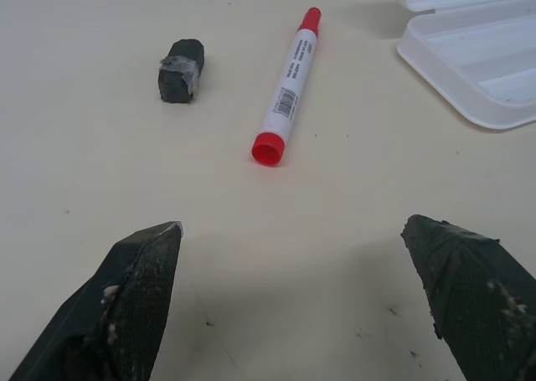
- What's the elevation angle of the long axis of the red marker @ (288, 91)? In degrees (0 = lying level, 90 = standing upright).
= 2°.
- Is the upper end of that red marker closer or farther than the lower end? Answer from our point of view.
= Farther.
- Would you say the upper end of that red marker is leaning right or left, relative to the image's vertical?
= Right.
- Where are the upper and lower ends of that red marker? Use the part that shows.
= (316, 7) and (264, 165)
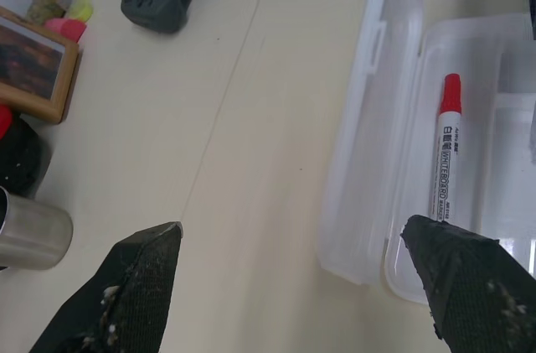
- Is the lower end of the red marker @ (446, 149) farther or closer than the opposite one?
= Closer.
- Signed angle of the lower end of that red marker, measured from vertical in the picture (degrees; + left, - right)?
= 4
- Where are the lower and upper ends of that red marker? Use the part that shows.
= (441, 220) and (451, 73)
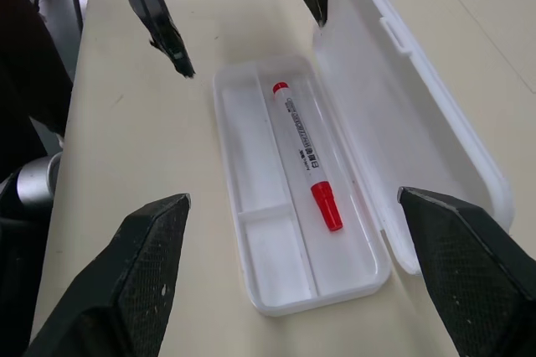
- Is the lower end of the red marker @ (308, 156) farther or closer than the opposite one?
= Closer.
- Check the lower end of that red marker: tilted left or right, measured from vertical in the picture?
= Right.
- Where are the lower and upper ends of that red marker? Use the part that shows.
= (338, 229) and (278, 83)
